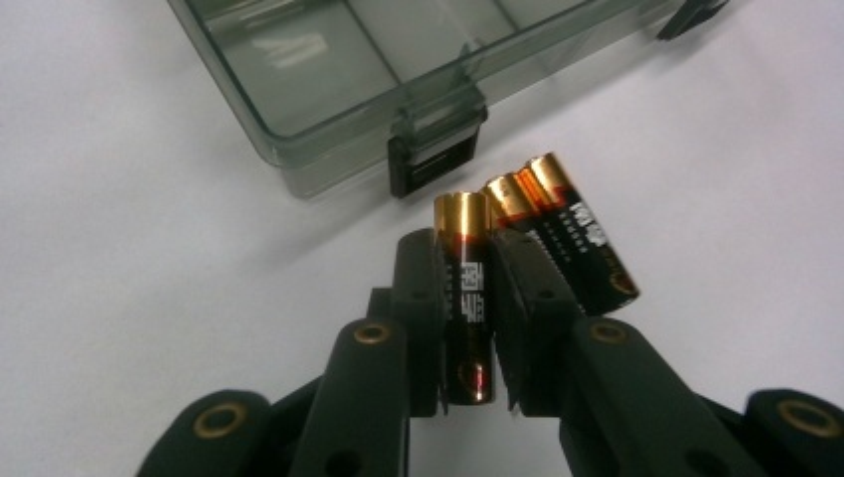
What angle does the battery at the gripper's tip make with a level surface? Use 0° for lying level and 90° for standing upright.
3°

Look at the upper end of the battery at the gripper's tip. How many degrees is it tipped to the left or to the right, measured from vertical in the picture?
to the left by 3°

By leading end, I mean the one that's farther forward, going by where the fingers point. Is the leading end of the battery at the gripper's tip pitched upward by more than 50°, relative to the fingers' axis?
yes

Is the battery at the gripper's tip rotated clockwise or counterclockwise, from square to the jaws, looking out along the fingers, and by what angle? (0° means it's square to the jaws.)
counterclockwise by 2°

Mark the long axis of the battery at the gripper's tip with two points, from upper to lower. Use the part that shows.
(460, 193) and (471, 404)

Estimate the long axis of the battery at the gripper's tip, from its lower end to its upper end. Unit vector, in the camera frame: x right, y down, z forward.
[-0.04, -0.99, 0.16]

